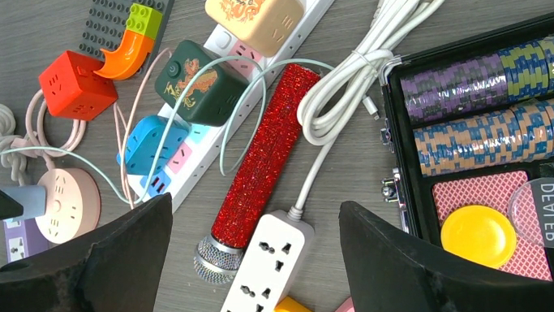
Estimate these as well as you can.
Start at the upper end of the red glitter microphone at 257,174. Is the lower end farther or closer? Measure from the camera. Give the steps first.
Ends: lower 210,283; upper 303,67
Axis, upper to lower (right, down, forward): [-0.40, 0.91, 0.10]
Result: farther
